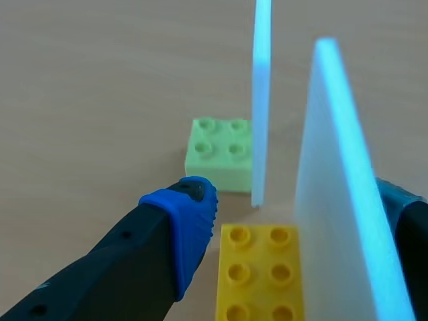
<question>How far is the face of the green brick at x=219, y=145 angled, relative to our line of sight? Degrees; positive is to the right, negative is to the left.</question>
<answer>-4</answer>
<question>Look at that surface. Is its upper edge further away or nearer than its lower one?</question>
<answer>Further away</answer>
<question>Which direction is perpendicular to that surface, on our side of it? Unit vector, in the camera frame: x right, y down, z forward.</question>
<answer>[-0.07, -0.59, -0.80]</answer>
